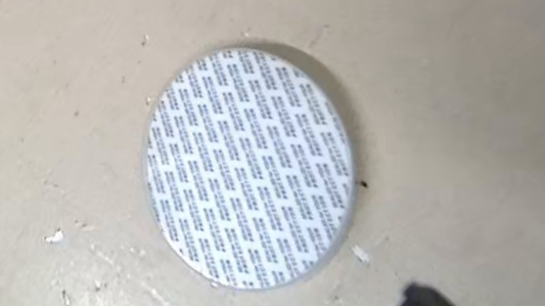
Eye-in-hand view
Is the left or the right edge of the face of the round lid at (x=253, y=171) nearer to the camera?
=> Right
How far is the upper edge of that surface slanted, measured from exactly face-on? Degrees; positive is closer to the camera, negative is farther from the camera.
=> -2
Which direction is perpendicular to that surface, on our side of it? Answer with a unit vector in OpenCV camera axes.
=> [-0.26, -0.06, -0.96]
